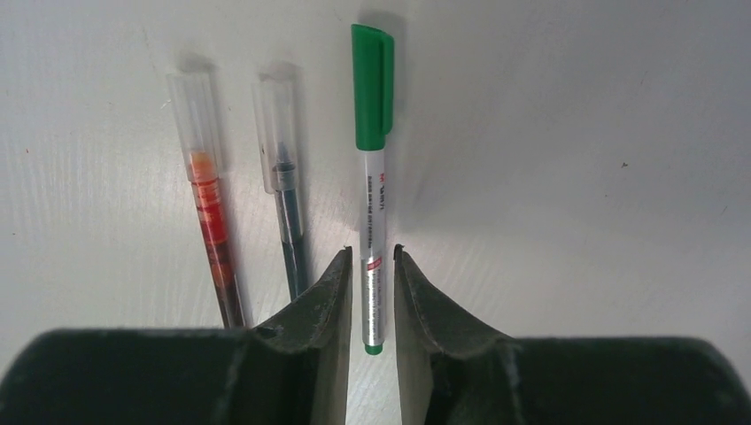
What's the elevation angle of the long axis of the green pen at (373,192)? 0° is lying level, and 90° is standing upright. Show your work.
Ends: lower (371,354); upper (374,24)
Axis, upper to lower (right, down, forward): x=-0.01, y=0.91, z=0.42
Up: x=-0.06, y=0.41, z=-0.91
Result: 1 deg
